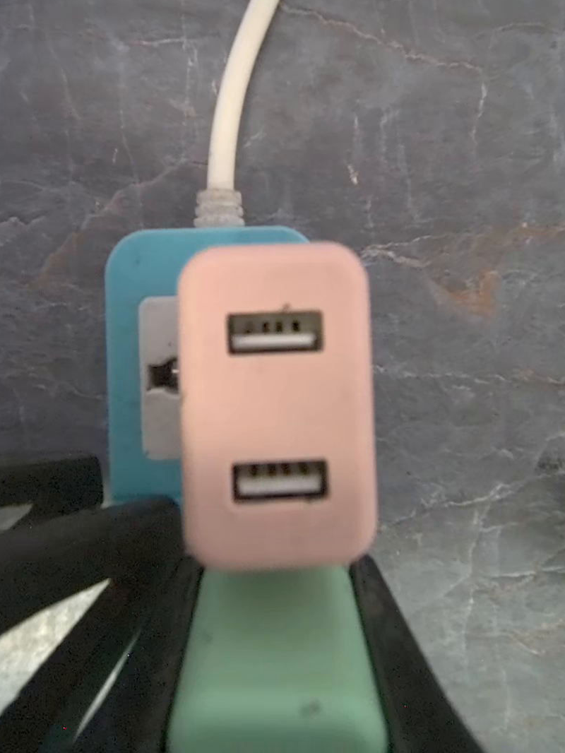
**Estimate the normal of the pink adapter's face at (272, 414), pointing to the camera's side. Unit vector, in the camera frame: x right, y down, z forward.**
(0.05, 0.11, -0.99)

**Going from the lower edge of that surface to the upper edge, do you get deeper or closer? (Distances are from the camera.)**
Closer.

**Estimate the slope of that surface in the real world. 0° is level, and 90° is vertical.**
1°.

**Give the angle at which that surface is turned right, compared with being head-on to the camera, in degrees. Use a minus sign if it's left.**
2

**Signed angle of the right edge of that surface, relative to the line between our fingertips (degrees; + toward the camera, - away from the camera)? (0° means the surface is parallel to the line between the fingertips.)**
-1

